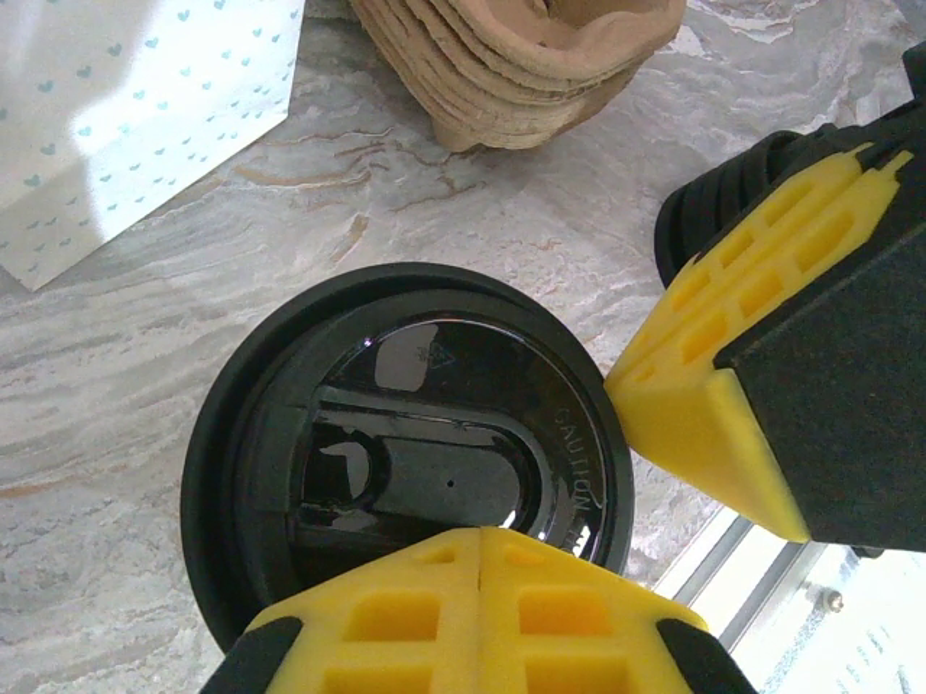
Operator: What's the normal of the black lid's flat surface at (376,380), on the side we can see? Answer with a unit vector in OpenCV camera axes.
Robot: x=0.36, y=-0.23, z=-0.90
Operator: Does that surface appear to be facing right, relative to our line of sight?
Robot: Yep
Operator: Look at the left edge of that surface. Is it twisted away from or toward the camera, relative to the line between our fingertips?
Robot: Toward the camera
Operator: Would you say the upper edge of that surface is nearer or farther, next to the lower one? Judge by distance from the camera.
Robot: Farther
